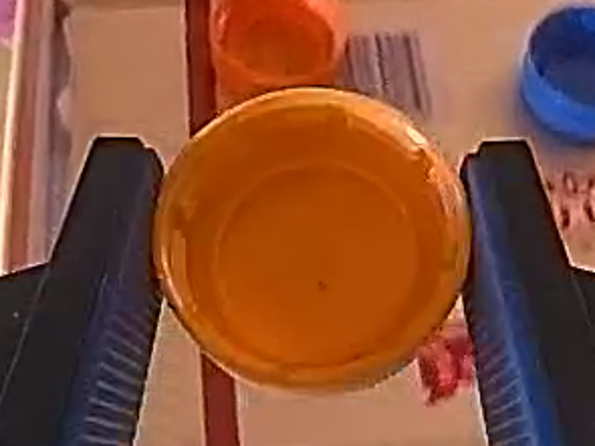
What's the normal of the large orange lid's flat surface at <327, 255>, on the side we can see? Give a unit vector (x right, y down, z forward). x=-0.02, y=-0.07, z=-1.00
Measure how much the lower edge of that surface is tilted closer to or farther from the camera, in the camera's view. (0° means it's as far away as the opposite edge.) closer by 2°
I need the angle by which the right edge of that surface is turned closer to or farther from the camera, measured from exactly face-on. 0°
